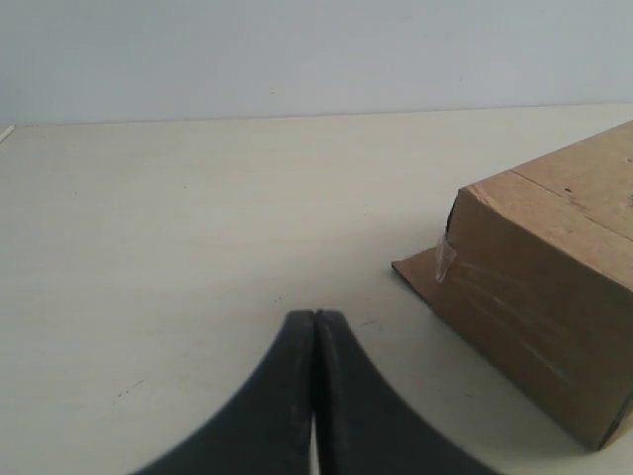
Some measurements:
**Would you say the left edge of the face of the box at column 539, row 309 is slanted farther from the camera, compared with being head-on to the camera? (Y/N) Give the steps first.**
Normal (right, down, forward): [-0.86, 0.27, -0.43]
Result: Y

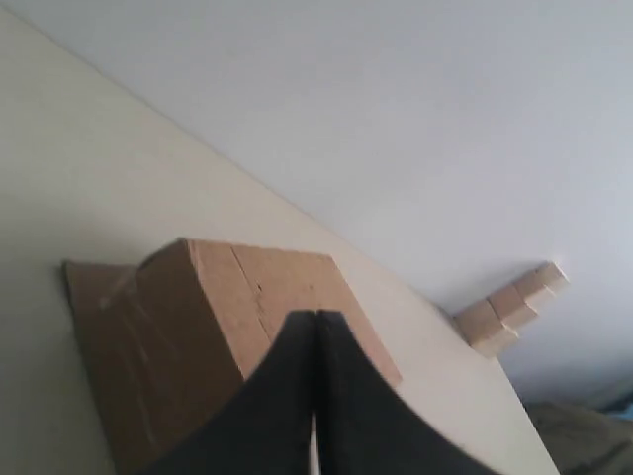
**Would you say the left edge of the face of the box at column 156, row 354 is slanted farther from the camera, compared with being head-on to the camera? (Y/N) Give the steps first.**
Normal (right, down, forward): [-0.47, -0.17, -0.86]
Result: Y

